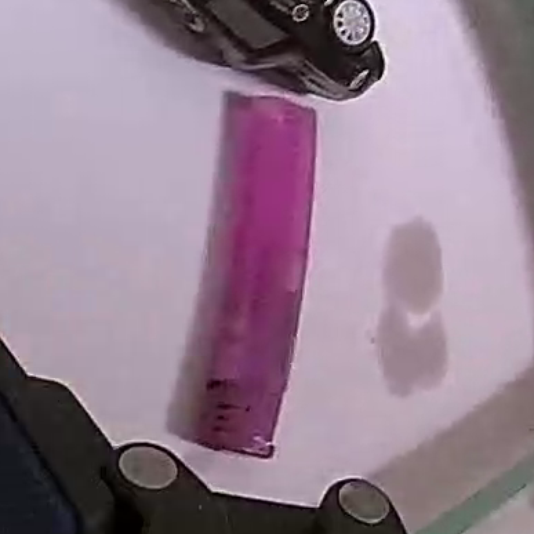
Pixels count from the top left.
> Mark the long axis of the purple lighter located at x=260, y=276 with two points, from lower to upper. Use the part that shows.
x=230, y=453 and x=271, y=97
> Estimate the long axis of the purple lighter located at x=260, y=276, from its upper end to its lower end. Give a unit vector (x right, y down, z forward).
[-0.08, 0.97, -0.23]
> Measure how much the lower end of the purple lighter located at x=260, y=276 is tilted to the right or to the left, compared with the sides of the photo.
7° to the left
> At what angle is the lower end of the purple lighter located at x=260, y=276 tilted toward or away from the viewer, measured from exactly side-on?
13° toward the viewer
